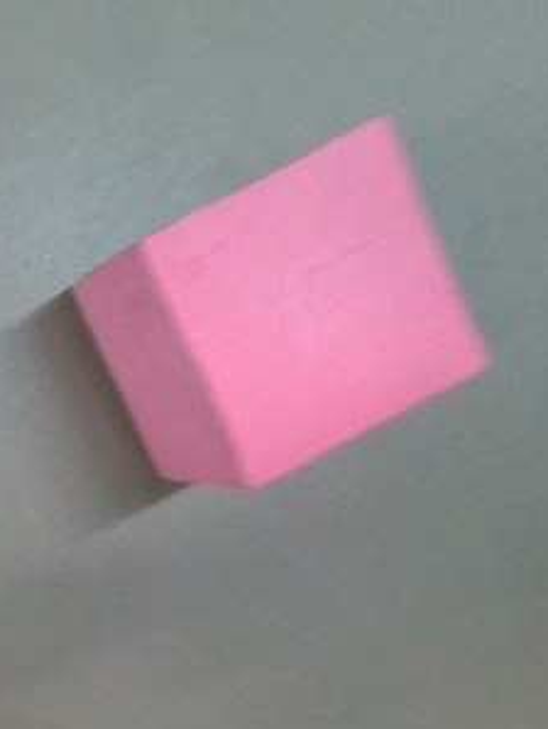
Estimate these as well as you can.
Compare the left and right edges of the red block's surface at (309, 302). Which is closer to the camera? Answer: left
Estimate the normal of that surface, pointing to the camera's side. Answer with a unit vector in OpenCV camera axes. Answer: x=0.40, y=-0.06, z=-0.91
